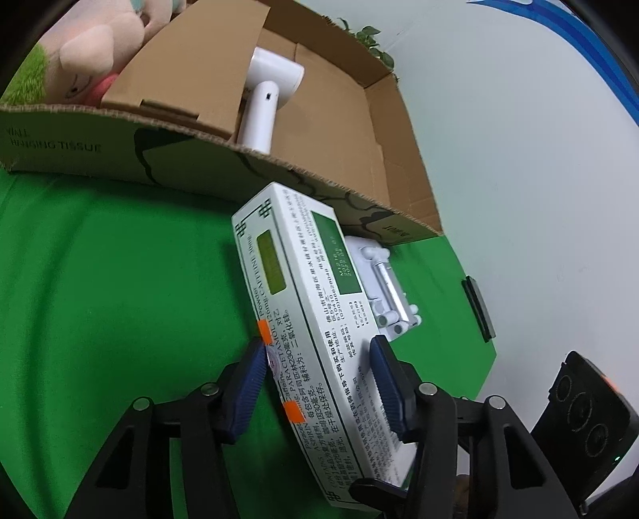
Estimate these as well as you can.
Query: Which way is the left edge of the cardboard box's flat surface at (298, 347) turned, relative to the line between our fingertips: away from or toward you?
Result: away from me
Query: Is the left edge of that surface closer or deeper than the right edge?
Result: deeper
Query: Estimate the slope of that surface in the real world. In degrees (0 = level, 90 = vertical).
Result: 75°
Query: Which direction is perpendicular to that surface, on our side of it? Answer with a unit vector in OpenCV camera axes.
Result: (-0.50, -0.08, -0.86)
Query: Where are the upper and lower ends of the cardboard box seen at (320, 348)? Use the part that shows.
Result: (276, 182) and (370, 507)
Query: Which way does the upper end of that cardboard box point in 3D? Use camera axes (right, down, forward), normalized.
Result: (-0.27, -0.92, 0.29)
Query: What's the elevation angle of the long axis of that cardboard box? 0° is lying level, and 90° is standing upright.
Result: 4°
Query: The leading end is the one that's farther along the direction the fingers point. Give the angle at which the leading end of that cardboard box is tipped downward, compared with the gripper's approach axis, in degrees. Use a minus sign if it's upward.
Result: -60
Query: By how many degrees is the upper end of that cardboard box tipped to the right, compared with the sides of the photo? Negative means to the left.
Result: -16
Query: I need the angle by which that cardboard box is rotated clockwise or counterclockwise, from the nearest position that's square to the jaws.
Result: counterclockwise by 18°
